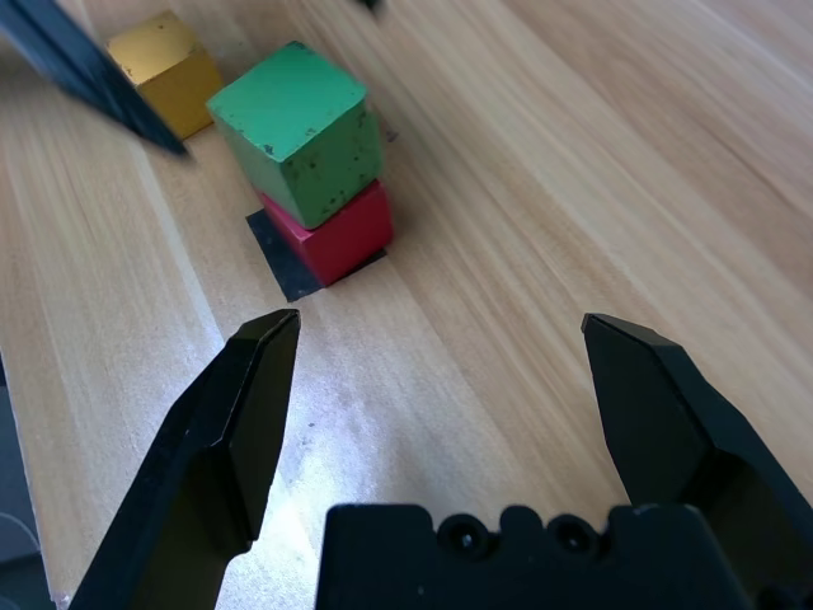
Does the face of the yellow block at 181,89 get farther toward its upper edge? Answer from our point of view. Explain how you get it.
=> Normal (right, down, forward): x=0.64, y=0.65, z=-0.40
Result: No
